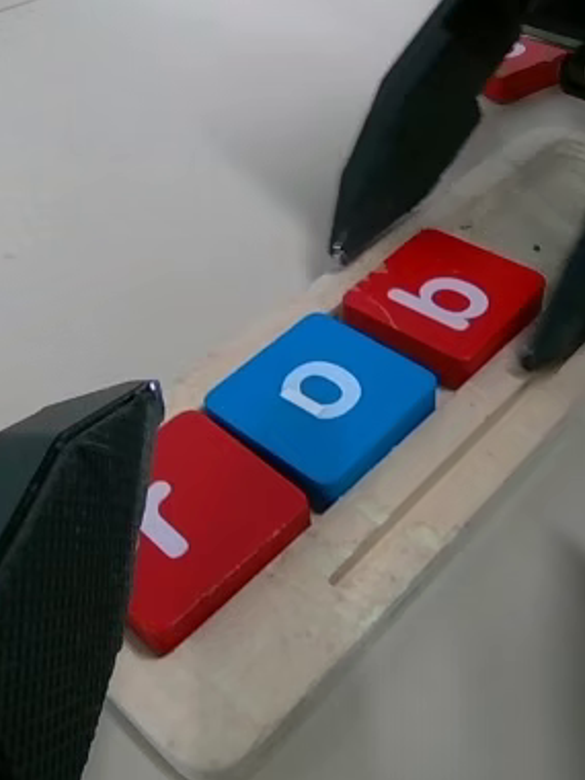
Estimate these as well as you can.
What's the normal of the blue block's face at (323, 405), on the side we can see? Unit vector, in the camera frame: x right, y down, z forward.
x=-0.06, y=-0.67, z=-0.74
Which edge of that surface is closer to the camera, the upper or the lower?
The lower edge
